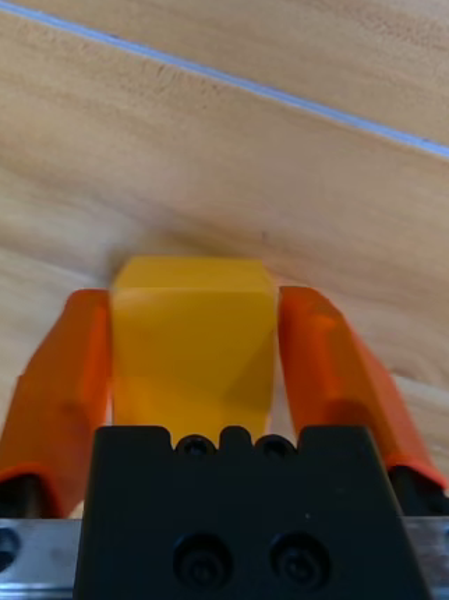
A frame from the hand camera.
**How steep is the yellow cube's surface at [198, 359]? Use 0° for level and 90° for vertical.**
5°.

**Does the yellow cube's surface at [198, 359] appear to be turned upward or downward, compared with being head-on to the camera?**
Down.

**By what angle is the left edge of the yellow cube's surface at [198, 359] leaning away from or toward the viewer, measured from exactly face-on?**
2° toward.

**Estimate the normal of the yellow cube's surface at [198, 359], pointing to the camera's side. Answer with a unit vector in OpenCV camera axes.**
[0.07, 0.34, -0.94]

